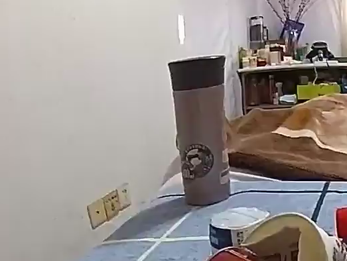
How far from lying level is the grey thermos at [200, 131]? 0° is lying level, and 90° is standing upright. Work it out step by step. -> Ends: upper [197, 57]; lower [206, 206]
Axis, lower to upper (right, down, forward): (-0.11, -0.98, -0.14)
Up: (-0.15, -0.98, -0.11)
Result: 87°.
